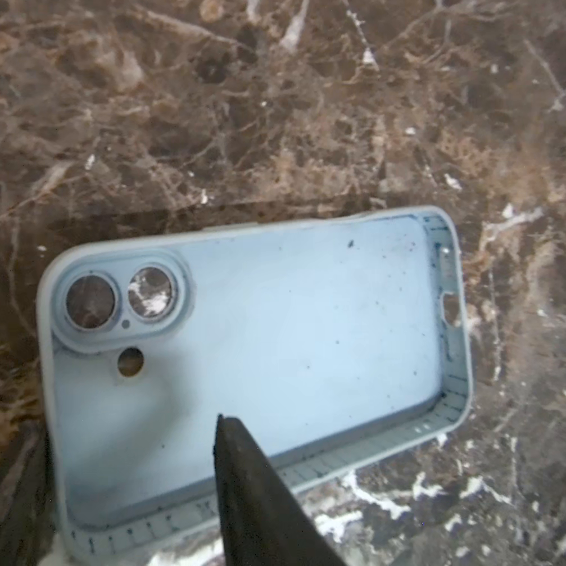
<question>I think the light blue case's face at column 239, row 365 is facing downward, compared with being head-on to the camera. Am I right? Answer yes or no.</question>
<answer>yes</answer>
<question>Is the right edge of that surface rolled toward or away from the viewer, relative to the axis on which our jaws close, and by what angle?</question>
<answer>17° away</answer>
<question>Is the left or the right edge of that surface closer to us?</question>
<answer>left</answer>
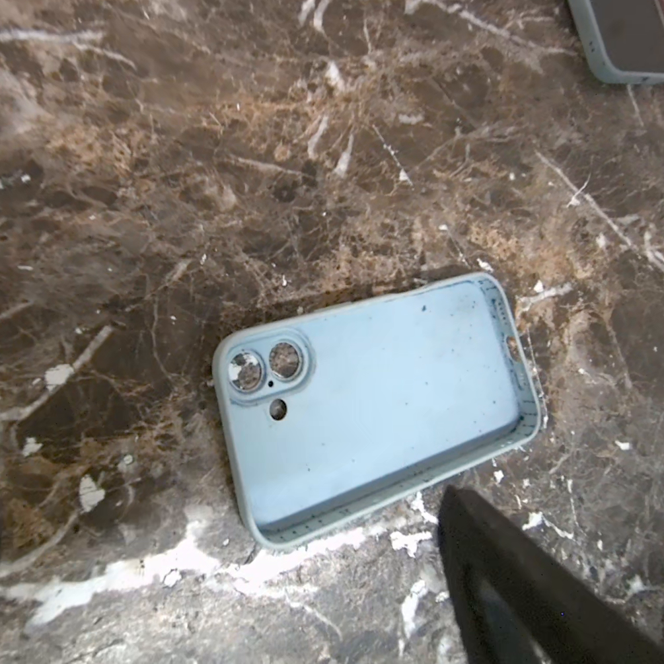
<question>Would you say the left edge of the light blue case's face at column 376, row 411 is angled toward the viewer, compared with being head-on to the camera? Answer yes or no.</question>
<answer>yes</answer>
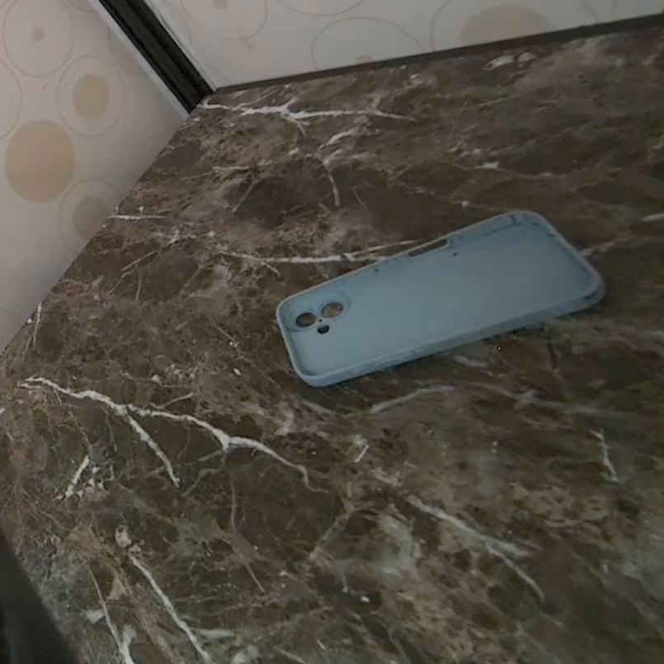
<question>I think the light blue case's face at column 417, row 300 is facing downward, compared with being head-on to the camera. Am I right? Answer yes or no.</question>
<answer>no</answer>
